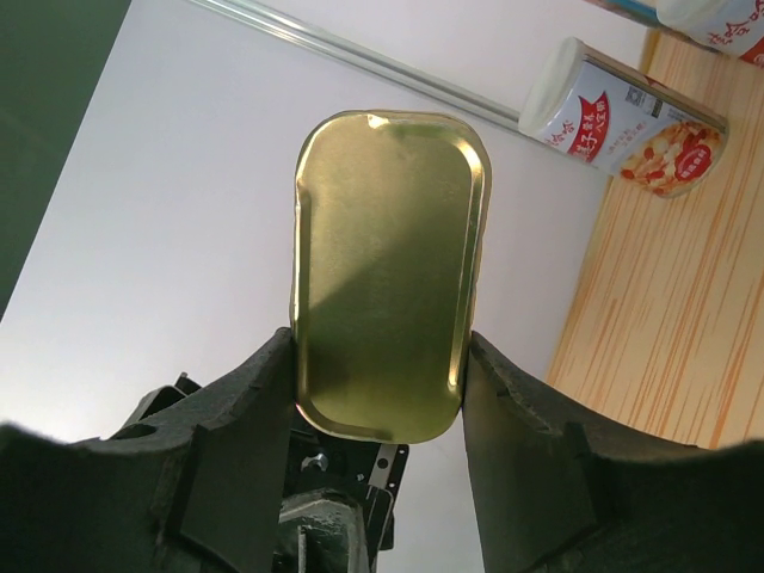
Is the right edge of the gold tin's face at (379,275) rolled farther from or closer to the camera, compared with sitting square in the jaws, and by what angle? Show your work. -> Normal (right, down, forward): [-0.08, 0.28, -0.96]
Line between the fingertips: [1.00, 0.00, 0.00]
Result: Closer by 5°.
